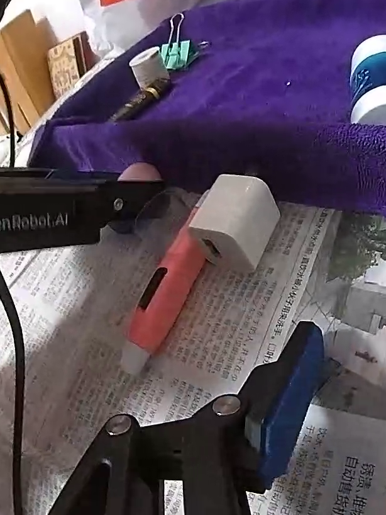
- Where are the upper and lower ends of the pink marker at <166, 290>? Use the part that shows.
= <208, 208> and <131, 375>
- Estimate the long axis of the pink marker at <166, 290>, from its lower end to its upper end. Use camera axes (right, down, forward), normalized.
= x=0.45, y=-0.83, z=0.33
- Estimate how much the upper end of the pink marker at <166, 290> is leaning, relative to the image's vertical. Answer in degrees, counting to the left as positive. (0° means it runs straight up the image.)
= -25
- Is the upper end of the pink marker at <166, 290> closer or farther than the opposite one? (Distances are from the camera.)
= farther
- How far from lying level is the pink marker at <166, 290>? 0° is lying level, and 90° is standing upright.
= 4 degrees
